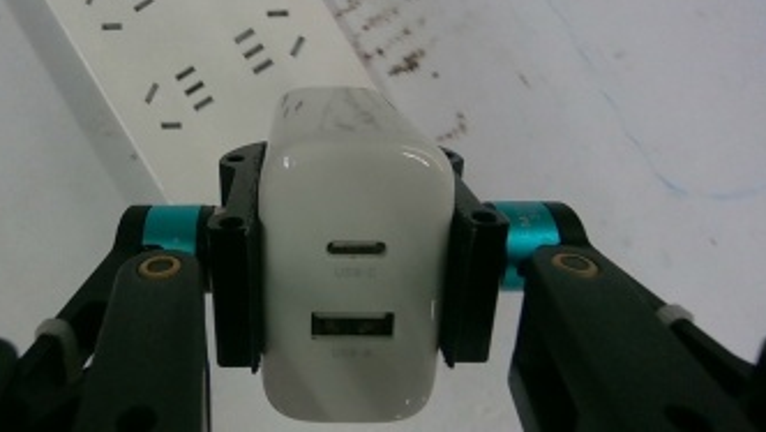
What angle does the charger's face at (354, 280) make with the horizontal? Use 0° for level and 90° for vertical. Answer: 12 deg
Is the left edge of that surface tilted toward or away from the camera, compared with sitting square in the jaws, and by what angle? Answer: 1 deg away from the camera
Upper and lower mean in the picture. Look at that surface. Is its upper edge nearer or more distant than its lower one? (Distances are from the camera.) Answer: nearer
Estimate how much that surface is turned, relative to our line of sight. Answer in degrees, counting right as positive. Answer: 7
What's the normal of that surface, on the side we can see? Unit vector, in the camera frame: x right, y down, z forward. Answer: x=0.17, y=0.36, z=-0.92
